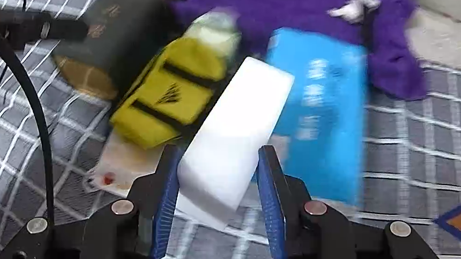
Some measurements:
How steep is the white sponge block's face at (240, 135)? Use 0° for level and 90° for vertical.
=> 11 degrees
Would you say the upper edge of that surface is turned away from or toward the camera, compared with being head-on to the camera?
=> Away
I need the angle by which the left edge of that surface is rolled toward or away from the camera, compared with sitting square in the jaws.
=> 9 degrees toward
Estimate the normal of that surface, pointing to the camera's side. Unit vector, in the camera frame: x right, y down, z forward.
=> [0.20, -0.51, -0.84]
